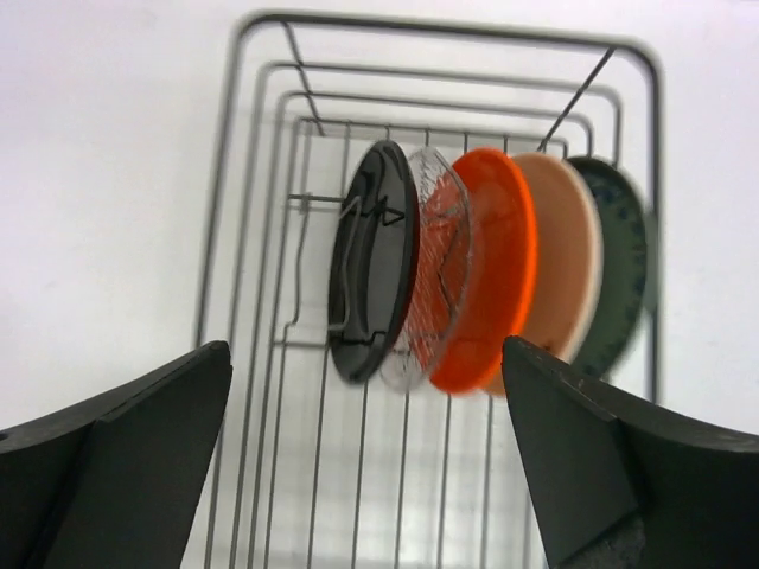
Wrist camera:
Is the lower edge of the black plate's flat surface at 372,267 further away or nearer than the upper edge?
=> nearer
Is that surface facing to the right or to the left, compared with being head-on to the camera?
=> left
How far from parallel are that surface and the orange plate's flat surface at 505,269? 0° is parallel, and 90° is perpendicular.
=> 1°
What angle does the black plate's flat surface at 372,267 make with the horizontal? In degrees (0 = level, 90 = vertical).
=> 66°
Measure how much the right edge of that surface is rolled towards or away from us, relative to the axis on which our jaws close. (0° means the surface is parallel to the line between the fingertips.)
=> 65° towards
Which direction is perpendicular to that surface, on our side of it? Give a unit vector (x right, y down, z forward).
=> x=-0.91, y=-0.12, z=-0.40
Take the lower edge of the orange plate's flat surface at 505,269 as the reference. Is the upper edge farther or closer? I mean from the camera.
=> farther
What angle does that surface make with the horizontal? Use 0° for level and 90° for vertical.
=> 67°
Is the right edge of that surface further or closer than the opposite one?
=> closer
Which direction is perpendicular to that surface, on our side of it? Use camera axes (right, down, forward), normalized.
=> x=-0.92, y=-0.12, z=-0.38
